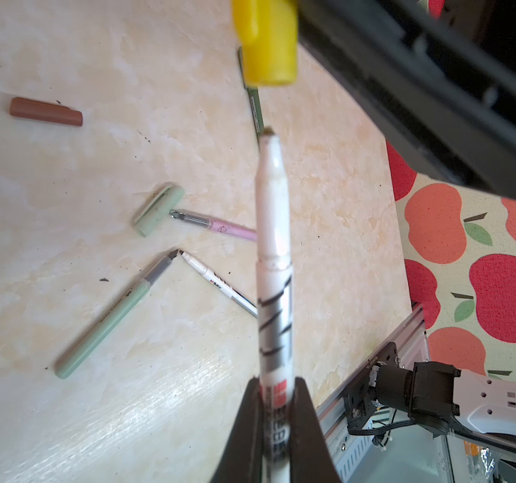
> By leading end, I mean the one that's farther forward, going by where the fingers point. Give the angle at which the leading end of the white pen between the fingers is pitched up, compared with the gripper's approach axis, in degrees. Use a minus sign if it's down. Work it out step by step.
Ends: upper (x=269, y=126); lower (x=280, y=481)
Axis, lower to upper (right, down, forward): (-0.04, -0.98, -0.17)
Fingers: (0.04, -0.46, 0.88)
Result: 72
